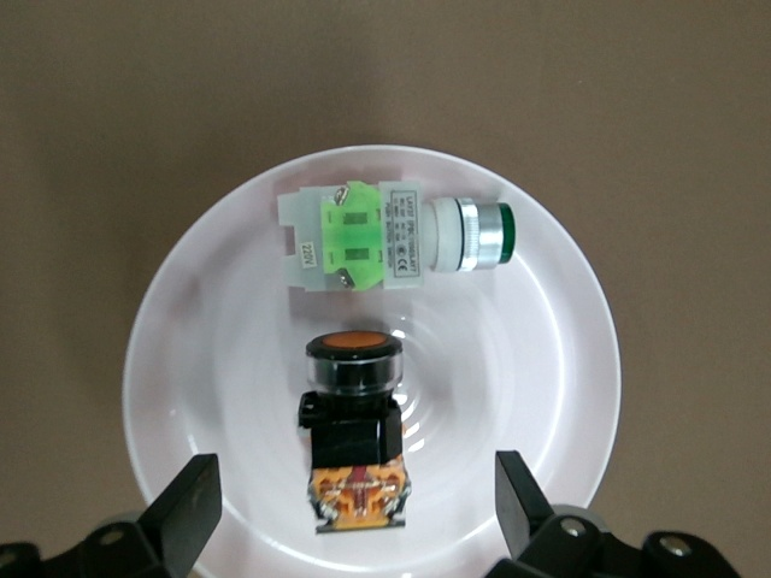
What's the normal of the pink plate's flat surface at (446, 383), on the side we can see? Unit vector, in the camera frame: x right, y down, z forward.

[0.08, 0.06, -0.99]

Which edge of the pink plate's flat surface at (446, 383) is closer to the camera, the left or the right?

Left

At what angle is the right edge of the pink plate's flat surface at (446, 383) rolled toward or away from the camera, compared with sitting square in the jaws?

Away by 4 deg

